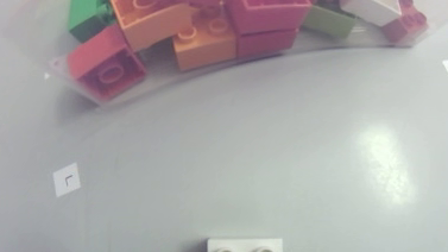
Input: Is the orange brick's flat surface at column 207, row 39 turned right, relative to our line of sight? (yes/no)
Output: yes
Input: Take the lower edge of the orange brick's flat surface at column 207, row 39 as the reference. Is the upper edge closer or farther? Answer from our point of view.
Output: closer
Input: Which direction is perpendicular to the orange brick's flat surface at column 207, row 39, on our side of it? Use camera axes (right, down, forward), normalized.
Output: x=0.30, y=0.92, z=-0.26
